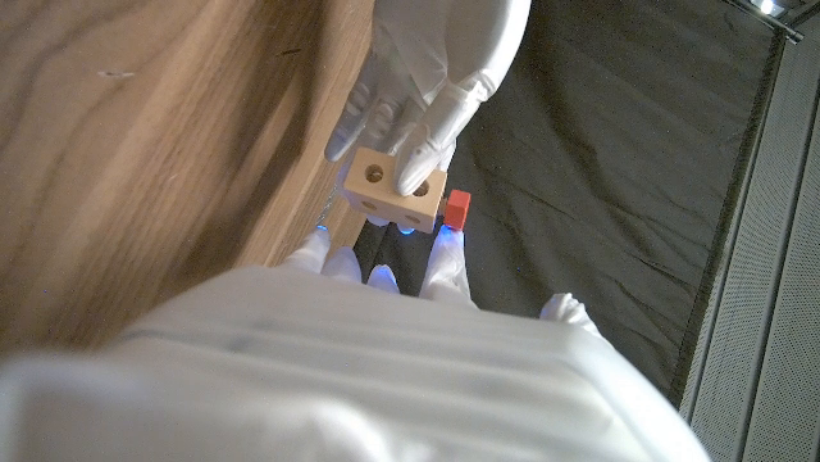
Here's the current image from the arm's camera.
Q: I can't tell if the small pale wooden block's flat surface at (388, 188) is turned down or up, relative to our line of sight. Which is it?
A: Up
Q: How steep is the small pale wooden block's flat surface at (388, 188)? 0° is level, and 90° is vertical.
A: 86°
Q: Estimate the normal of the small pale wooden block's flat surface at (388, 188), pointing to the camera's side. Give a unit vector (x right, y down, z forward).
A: [-0.02, -0.24, -0.97]
